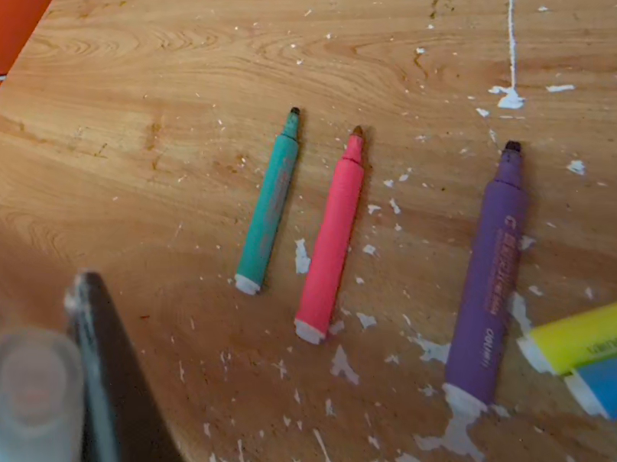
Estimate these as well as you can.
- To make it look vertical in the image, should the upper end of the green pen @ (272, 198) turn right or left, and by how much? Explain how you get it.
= Ends: upper (298, 108); lower (245, 293)
Result: turn it 16 degrees left
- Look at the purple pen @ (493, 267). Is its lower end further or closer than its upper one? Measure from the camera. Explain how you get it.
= Ends: lower (467, 401); upper (517, 142)
Axis, upper to lower (right, down, forward): (-0.37, 0.89, -0.27)
Result: closer
